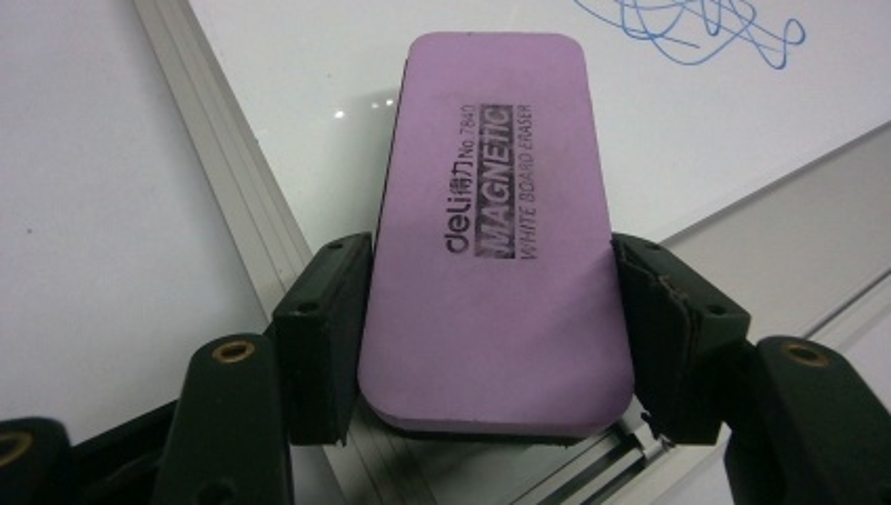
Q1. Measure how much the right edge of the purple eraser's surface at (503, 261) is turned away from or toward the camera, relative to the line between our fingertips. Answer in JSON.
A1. {"direction": "away", "degrees": 1}

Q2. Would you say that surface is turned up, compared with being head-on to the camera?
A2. yes

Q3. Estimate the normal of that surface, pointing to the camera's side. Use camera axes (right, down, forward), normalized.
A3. (0.01, -0.47, -0.88)

